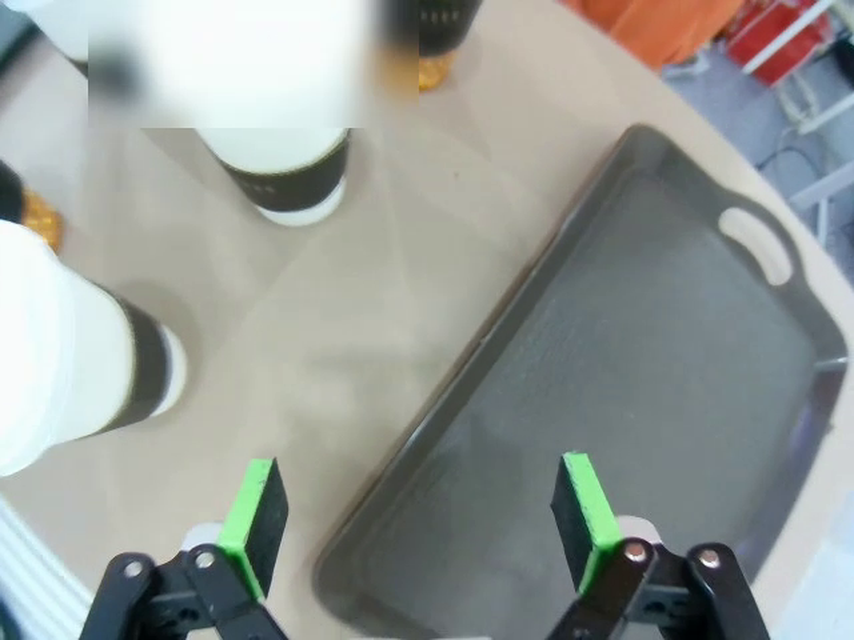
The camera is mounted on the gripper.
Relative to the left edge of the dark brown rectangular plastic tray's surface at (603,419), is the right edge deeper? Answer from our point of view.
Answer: Yes
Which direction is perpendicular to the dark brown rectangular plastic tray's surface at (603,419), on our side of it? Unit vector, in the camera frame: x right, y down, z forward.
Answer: [0.13, -0.13, -0.98]
